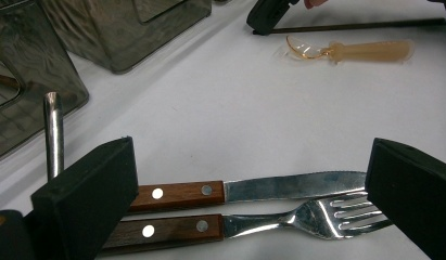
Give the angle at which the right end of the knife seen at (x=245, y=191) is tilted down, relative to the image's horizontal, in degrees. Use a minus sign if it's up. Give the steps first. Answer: Ends: right (x=366, y=180); left (x=129, y=200)
Result: -5
